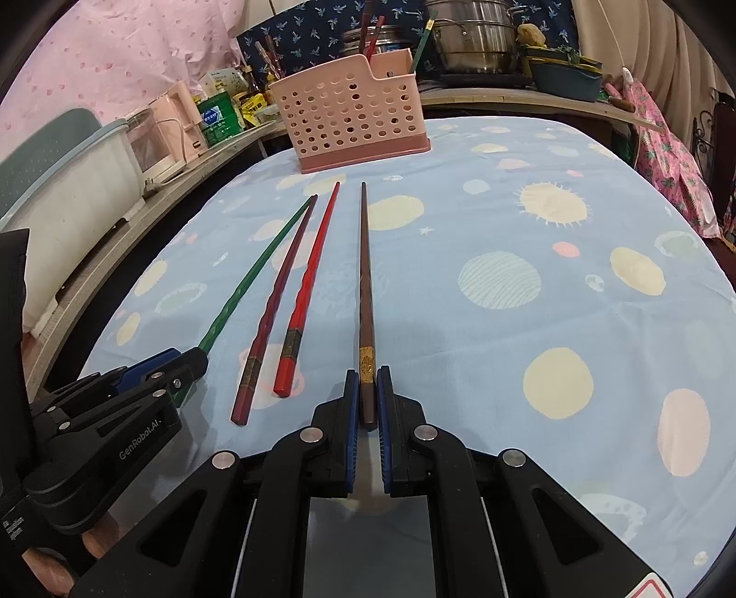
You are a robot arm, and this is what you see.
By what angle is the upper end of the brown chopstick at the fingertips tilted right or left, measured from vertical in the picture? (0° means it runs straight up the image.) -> Left by 1°
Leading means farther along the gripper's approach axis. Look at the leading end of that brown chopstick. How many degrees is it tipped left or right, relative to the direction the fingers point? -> Left by 2°
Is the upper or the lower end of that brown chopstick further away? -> Upper
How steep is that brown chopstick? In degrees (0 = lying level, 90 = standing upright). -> 1°
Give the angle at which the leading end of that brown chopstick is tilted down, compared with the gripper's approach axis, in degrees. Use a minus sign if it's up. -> -32
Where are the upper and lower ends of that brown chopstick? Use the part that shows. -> (x=363, y=182) and (x=368, y=430)
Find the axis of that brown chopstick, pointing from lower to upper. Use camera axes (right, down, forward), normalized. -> (-0.02, -0.71, 0.71)
